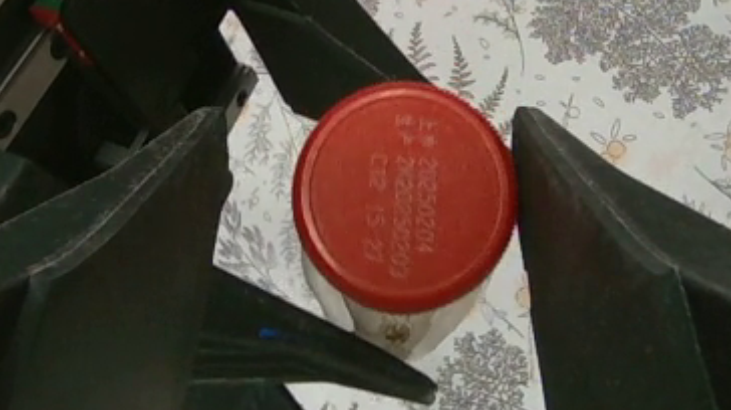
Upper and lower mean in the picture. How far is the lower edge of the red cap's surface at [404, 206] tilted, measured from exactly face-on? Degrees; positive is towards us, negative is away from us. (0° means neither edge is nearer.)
7
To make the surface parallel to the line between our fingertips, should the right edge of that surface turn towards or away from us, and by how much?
Turn it 2° away from us.
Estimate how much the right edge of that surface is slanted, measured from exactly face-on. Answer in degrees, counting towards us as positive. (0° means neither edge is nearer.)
0
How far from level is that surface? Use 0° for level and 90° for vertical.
29°.
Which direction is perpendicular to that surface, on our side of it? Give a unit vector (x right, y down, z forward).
(-0.06, -0.12, -0.99)
